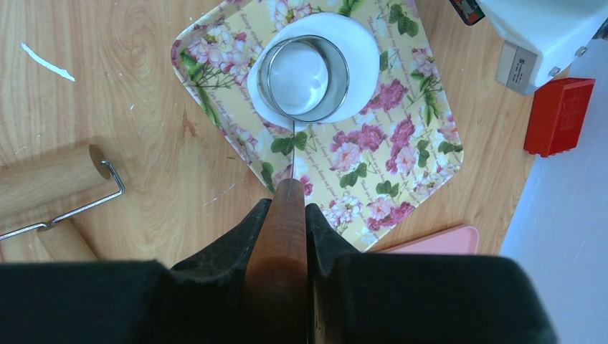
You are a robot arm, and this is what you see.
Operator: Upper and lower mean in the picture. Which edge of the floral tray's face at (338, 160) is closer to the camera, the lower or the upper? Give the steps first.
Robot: Normal (right, down, forward): x=0.39, y=0.32, z=-0.86
Result: upper
